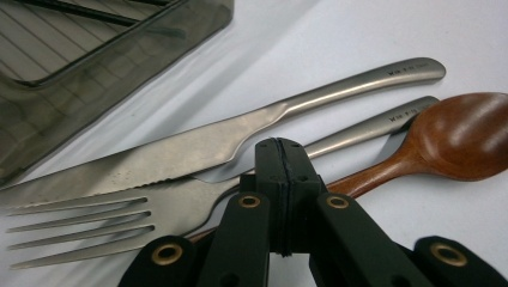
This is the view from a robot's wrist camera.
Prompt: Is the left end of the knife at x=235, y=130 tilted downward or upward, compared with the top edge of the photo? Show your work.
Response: Ends: left x=13, y=213; right x=440, y=54
Result: downward

